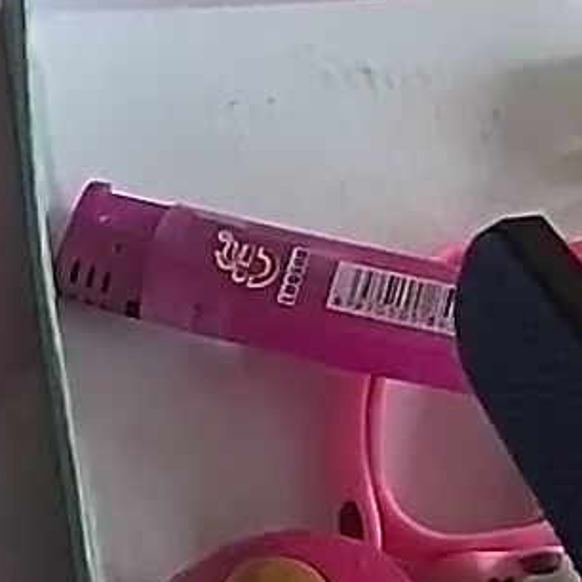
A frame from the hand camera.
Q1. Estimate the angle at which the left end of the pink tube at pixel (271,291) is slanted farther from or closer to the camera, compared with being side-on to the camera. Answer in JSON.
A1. {"direction": "farther", "degrees": 6}

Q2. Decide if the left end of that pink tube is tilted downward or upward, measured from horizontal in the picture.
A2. up

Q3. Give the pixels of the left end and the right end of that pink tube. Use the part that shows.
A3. (61,238) and (482,338)

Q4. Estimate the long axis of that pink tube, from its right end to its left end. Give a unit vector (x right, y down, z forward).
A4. [-0.97, -0.24, 0.08]

